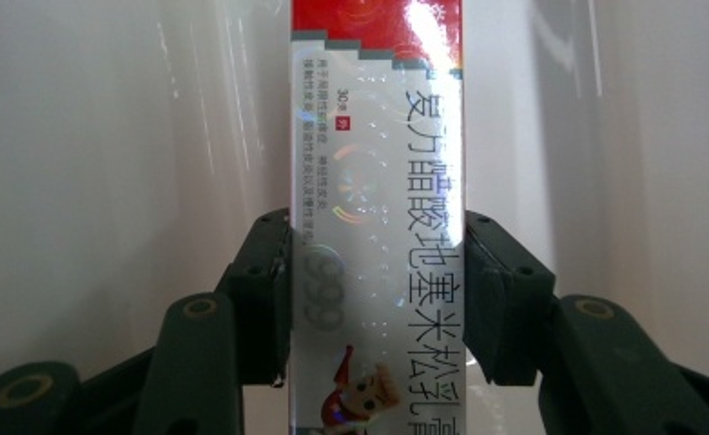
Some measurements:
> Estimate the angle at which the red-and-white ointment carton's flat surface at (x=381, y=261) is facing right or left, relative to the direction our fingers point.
2° left
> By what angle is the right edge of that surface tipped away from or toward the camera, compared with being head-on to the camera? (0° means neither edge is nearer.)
4° away from the camera
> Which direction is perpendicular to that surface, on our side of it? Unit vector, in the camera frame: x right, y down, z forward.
x=0.01, y=-0.01, z=-1.00
